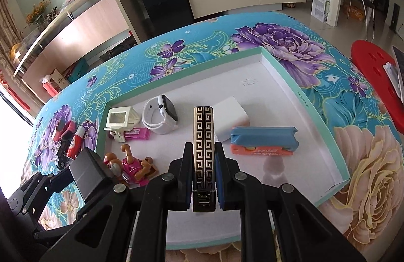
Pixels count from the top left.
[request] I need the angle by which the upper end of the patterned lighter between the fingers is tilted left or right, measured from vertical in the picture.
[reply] 0°
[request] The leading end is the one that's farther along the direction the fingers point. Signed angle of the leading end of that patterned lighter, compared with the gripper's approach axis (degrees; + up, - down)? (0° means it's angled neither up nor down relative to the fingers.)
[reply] 53
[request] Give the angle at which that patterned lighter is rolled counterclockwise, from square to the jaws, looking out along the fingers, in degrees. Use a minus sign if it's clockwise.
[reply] 0
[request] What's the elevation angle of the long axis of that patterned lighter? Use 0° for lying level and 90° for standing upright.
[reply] 13°
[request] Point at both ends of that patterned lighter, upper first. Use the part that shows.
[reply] x=204, y=106 and x=203, y=212
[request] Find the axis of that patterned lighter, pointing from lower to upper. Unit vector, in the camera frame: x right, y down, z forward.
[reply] [0.00, -0.97, 0.23]
